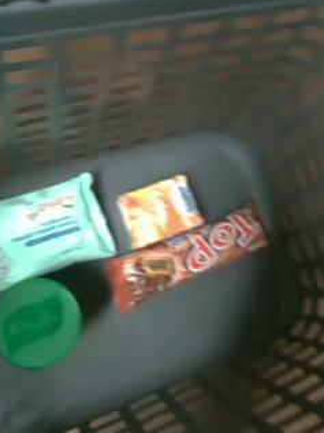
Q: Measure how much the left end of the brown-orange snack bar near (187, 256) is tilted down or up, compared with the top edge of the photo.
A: 23° down
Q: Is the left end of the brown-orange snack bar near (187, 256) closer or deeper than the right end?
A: closer
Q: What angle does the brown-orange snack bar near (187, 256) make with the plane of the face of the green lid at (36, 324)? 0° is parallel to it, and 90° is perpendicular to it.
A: 1°
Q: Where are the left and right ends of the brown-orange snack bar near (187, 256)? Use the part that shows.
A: (109, 289) and (263, 222)
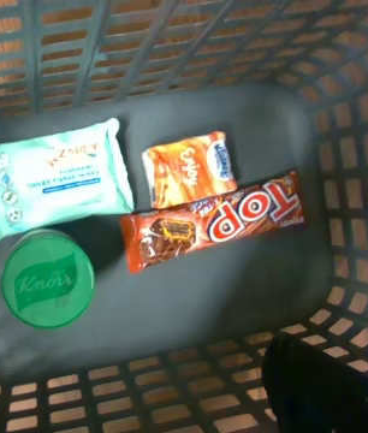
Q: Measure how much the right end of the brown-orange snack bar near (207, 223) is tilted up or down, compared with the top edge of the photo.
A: 16° up
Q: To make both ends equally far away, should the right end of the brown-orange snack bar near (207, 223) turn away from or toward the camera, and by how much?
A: turn it 23° toward the camera
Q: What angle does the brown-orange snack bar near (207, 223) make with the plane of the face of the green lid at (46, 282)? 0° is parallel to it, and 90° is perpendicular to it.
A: 0°
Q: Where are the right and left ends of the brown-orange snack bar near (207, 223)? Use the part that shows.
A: (303, 196) and (122, 247)
